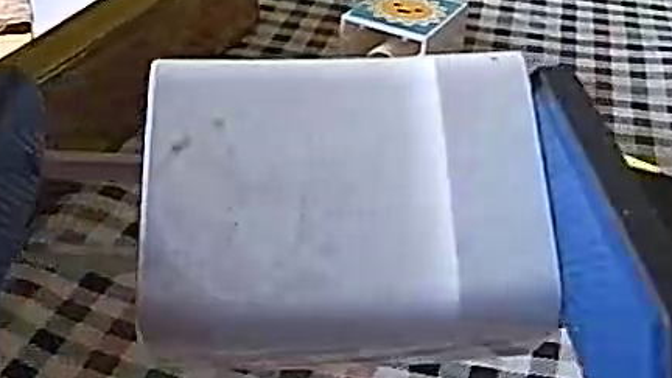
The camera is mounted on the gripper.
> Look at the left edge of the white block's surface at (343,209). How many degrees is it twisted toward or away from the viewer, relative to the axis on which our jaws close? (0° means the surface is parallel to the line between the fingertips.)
away from the viewer by 2 degrees
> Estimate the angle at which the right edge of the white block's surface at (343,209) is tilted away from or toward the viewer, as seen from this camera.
away from the viewer by 2 degrees
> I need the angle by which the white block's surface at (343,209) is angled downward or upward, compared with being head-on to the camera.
upward by 20 degrees
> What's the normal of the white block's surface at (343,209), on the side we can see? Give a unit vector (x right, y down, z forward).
[0.03, -0.36, -0.93]
